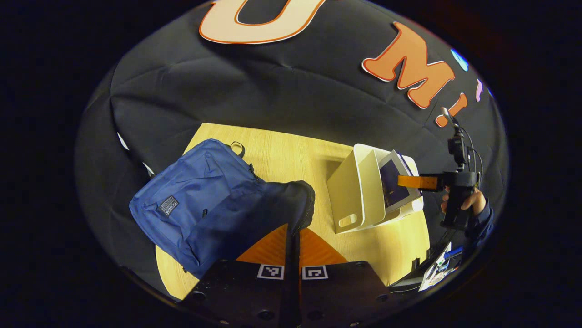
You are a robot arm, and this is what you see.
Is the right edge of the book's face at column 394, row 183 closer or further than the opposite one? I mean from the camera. closer
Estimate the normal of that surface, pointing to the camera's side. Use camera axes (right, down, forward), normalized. [-0.97, -0.13, -0.21]
